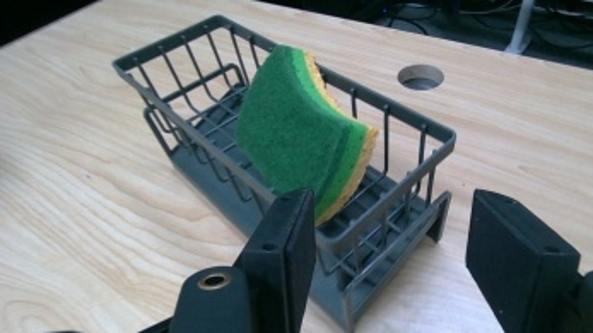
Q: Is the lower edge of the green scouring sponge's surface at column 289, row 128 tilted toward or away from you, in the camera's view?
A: Toward me
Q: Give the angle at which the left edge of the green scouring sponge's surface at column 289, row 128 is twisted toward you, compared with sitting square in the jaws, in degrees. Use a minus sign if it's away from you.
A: -40
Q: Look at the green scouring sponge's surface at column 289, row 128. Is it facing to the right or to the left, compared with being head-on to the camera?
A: To the left
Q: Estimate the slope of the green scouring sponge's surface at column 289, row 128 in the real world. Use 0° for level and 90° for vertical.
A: 48°
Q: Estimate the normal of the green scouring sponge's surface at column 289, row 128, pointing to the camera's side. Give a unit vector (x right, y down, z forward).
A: [-0.76, -0.11, -0.64]
